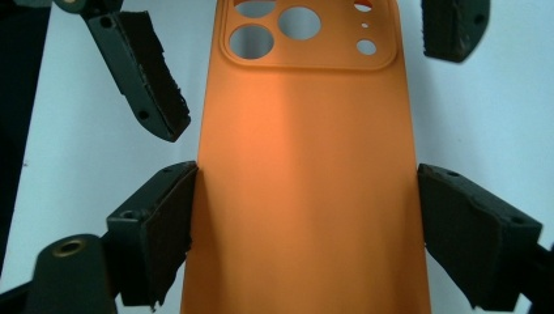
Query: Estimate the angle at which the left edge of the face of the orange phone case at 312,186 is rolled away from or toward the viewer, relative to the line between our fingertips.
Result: Away by 1 deg.
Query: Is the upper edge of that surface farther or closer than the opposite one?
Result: Farther.
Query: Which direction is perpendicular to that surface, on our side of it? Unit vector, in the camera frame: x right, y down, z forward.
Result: [-0.02, -0.26, -0.97]
